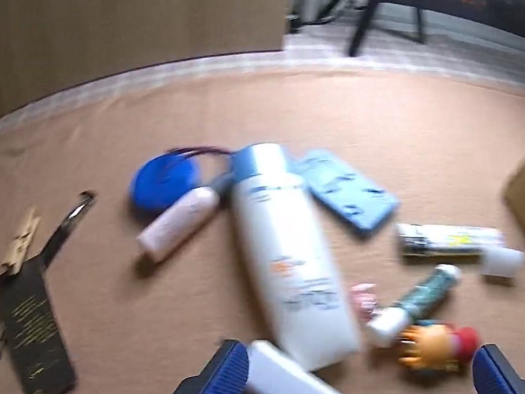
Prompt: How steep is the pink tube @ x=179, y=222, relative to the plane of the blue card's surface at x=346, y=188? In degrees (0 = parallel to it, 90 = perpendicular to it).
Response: 1°

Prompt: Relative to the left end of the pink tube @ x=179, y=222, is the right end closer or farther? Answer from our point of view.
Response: Farther

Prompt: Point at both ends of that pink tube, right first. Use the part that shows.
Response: x=217, y=191 and x=144, y=255

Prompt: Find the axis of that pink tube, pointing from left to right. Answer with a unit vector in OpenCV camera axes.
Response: [0.70, -0.58, 0.43]

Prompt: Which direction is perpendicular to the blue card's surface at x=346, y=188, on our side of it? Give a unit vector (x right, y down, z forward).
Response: [-0.07, -0.64, -0.77]

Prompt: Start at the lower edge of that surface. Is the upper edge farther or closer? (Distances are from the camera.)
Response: Farther

